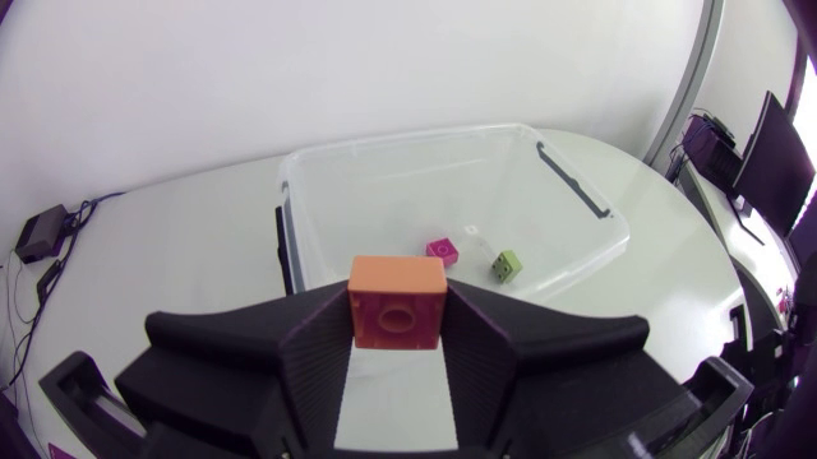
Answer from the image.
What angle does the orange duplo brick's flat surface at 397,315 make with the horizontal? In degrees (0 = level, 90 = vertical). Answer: 67 deg
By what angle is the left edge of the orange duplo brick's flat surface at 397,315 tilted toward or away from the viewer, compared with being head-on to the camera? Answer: away from the viewer by 2 deg
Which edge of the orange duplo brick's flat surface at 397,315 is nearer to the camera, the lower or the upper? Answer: the upper edge
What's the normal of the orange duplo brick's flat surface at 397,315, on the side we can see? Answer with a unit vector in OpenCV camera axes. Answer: (0.01, 0.46, -0.89)
